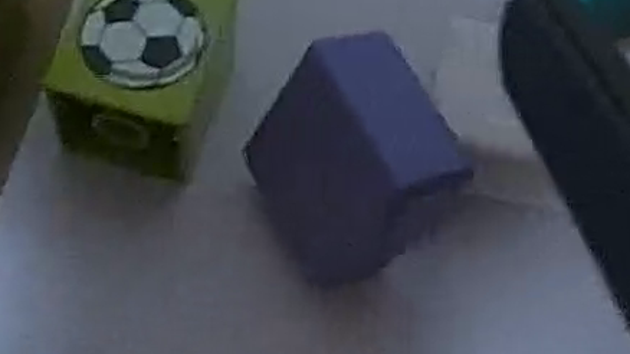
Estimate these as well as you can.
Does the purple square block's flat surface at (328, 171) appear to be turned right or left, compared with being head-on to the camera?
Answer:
left
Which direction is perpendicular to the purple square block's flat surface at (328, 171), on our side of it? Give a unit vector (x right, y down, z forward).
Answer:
(-0.78, 0.21, -0.59)
